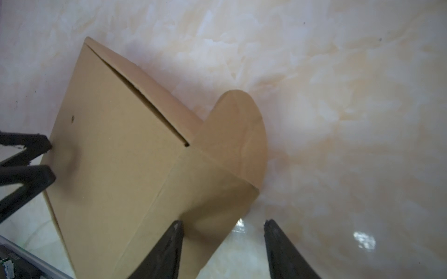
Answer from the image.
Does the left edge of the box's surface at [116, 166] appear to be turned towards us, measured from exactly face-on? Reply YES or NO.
NO
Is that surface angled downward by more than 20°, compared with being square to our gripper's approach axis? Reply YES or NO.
NO
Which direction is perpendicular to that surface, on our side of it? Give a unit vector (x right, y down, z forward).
[-0.45, -0.03, -0.90]
